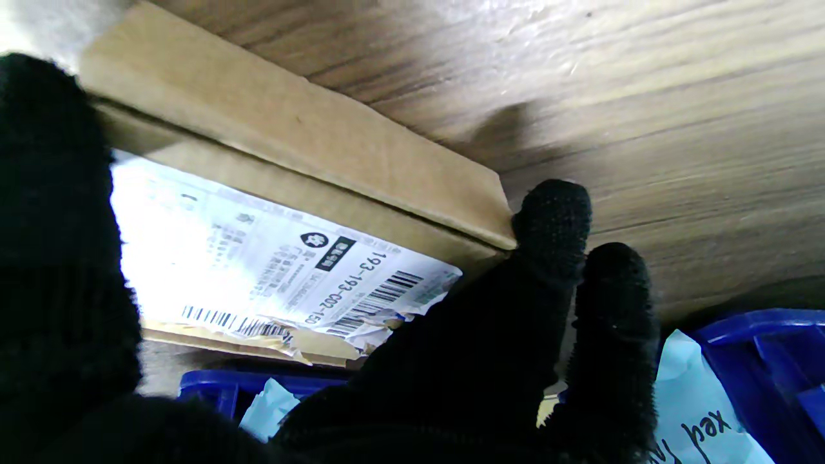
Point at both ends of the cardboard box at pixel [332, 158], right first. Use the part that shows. [518, 238] and [83, 51]
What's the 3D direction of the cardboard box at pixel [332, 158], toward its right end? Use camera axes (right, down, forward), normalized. x=0.85, y=0.33, z=0.42
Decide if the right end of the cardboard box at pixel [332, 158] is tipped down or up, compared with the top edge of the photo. down
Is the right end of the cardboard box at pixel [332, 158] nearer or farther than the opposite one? farther
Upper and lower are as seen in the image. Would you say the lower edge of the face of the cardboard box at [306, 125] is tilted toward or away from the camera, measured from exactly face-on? toward
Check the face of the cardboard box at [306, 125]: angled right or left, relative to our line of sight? right
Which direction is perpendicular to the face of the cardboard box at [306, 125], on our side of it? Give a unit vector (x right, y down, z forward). x=0.54, y=-0.55, z=-0.64
